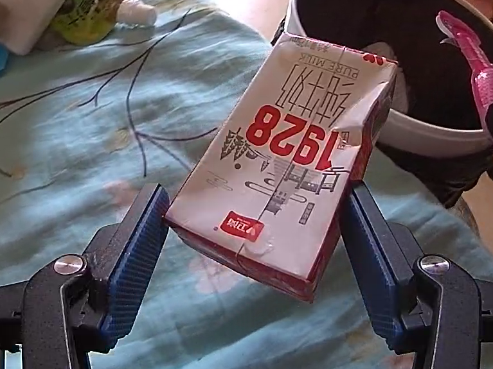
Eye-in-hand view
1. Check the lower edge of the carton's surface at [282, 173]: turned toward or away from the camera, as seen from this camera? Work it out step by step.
Normal (right, down, forward): (-0.18, -0.42, -0.89)
Result: Toward.
